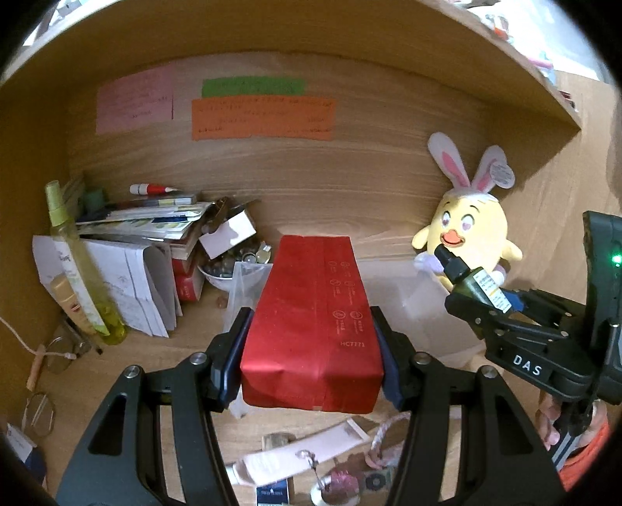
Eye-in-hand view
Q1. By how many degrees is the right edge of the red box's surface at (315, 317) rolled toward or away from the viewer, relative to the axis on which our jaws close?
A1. 3° away.

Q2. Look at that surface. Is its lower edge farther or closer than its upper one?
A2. Closer.

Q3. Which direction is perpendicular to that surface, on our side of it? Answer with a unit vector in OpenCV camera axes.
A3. (0.06, -0.89, -0.46)

